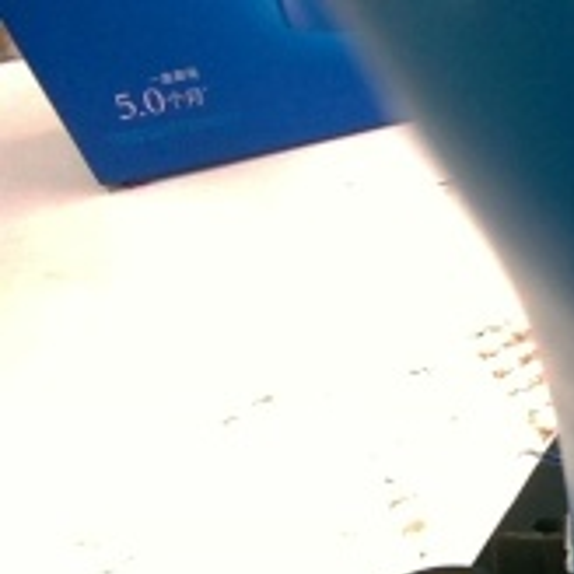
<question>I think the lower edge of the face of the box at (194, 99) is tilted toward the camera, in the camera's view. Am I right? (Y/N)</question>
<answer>N</answer>
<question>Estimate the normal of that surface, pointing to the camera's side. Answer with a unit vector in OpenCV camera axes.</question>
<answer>[0.21, 0.42, -0.88]</answer>
